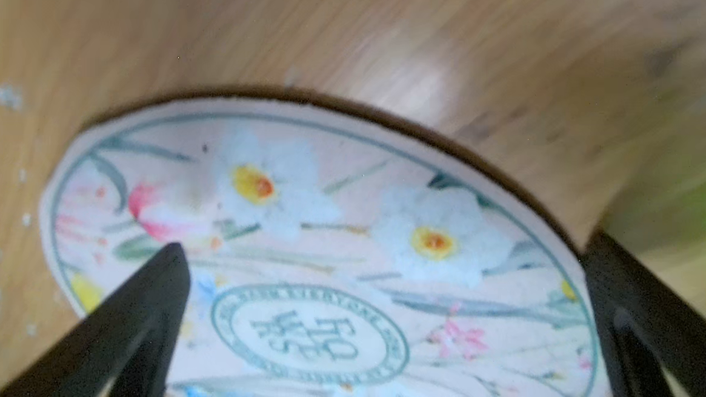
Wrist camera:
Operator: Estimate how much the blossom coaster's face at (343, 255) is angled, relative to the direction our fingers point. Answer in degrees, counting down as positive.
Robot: 3
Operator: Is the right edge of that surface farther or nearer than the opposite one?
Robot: nearer
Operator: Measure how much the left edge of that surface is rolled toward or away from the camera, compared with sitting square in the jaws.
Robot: away from the camera by 9 deg
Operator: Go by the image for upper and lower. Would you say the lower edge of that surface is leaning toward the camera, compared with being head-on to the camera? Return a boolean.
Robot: false
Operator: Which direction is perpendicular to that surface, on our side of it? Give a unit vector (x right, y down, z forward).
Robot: [-0.20, 0.76, -0.62]
